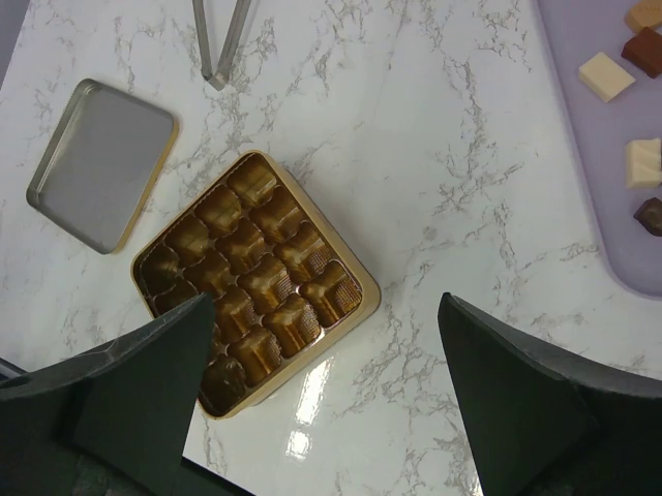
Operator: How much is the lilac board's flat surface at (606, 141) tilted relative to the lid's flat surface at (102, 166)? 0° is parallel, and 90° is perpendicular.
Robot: 0°
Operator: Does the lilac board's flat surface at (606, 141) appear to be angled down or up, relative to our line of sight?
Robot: Up
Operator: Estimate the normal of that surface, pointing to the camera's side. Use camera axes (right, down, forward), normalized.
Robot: [-0.32, -0.15, -0.94]
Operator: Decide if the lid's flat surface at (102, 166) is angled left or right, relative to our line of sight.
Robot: Left
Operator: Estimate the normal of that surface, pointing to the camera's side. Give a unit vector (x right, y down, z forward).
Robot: [-0.32, -0.15, -0.93]
